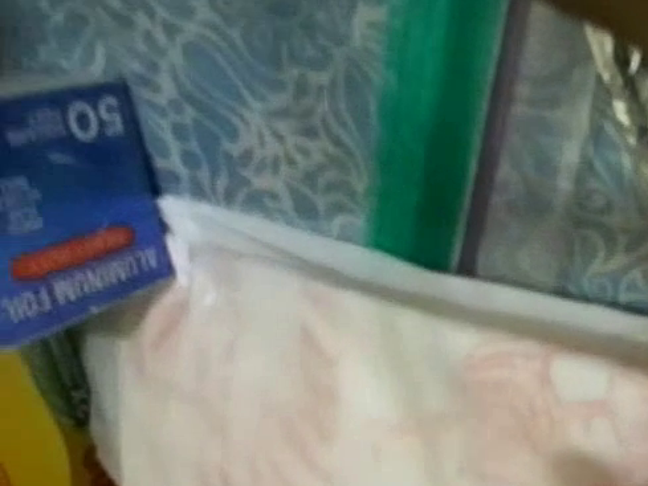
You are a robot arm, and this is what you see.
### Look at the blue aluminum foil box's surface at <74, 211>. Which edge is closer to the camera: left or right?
The left edge.

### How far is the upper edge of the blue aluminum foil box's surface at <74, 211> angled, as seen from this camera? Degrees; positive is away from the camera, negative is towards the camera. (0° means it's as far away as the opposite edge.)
-3

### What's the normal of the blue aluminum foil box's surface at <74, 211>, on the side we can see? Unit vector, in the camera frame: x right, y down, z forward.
x=0.74, y=0.06, z=-0.67

